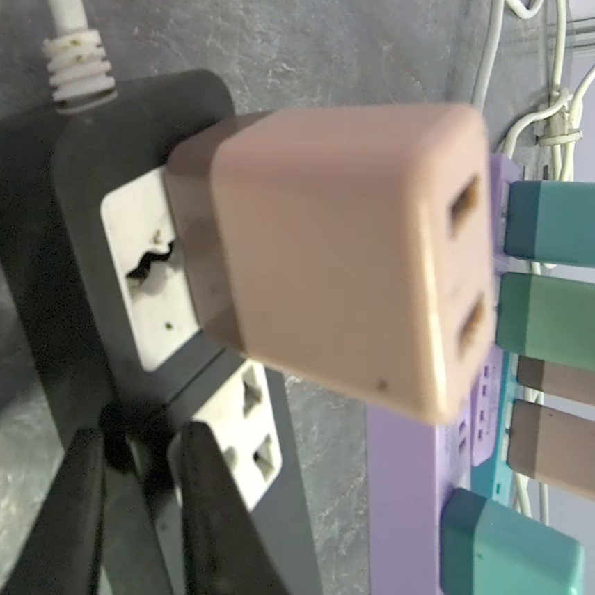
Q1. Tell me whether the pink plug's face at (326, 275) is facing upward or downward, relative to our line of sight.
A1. downward

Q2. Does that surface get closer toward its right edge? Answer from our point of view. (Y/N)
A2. Y

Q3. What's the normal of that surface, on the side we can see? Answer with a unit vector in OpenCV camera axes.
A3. x=-0.49, y=0.51, z=-0.71

